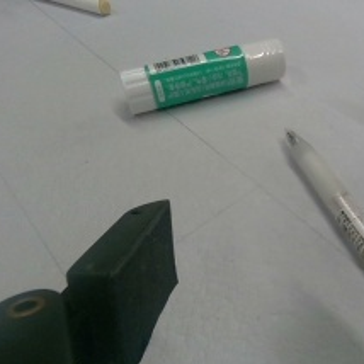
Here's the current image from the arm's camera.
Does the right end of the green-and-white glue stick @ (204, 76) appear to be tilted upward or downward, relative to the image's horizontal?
Up
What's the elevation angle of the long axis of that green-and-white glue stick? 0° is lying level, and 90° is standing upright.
0°
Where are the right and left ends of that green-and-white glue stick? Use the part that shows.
(285, 58) and (121, 95)
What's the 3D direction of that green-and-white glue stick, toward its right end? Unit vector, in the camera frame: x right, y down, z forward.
[0.95, -0.29, 0.06]
